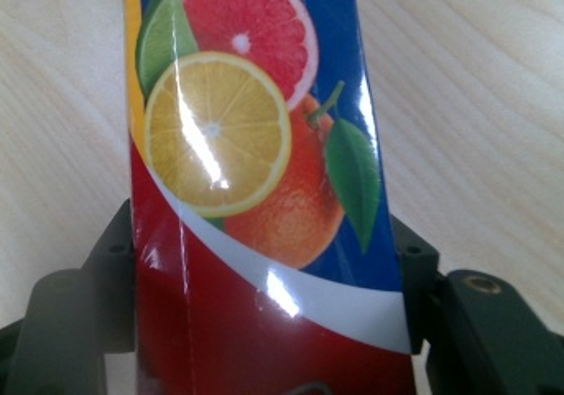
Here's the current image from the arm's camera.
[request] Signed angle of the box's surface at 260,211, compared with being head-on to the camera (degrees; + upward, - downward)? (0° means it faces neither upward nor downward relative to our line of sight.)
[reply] 5
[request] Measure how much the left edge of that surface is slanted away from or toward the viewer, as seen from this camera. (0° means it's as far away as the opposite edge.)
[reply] toward by 5°
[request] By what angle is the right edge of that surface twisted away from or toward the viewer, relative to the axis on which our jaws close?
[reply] toward by 2°
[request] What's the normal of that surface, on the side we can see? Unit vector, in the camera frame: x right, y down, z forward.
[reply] x=0.15, y=-0.13, z=-0.98
